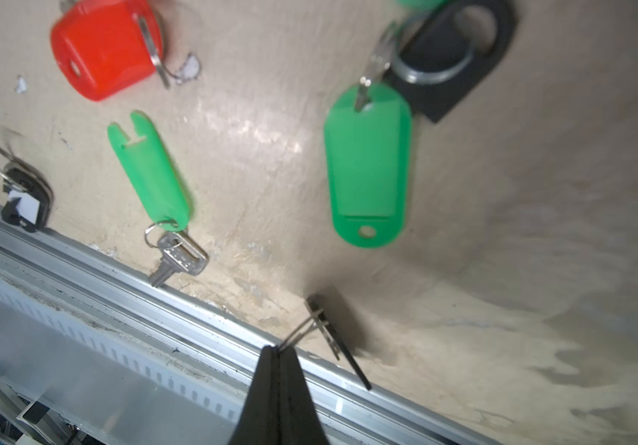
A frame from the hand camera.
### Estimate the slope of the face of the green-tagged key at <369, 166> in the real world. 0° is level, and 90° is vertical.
4°

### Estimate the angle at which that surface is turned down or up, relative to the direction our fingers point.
11° down

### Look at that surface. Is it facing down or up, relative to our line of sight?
down

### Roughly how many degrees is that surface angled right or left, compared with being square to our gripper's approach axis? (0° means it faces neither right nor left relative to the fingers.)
17° left

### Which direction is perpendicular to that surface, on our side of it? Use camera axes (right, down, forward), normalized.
(-0.17, 0.59, -0.79)

